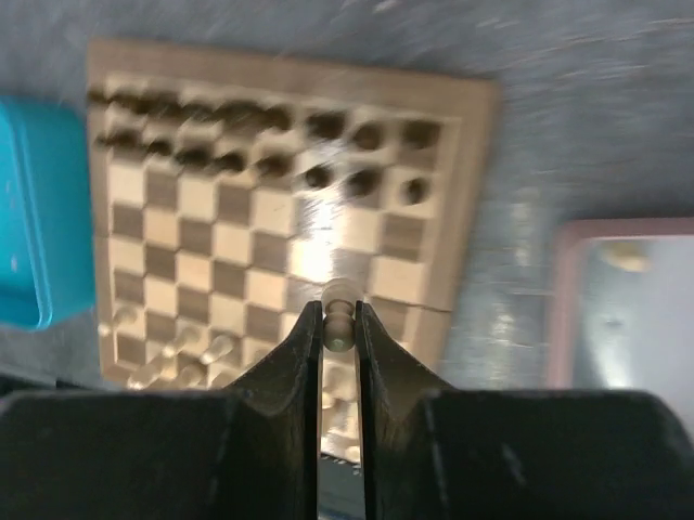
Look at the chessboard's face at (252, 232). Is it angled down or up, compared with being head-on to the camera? Down
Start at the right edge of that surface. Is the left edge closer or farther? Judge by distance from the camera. Farther
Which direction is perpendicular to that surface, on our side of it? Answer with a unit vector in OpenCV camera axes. (-0.26, 0.26, -0.93)
